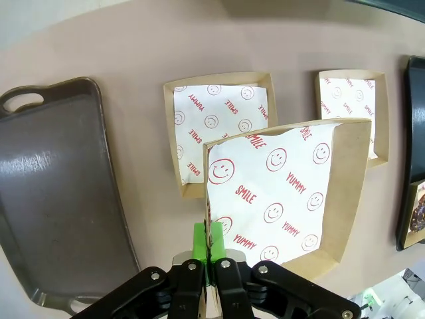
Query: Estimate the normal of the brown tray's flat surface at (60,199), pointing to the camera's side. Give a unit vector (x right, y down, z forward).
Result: x=0.06, y=0.20, z=-0.98
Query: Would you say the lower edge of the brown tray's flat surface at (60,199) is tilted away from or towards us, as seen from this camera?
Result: away
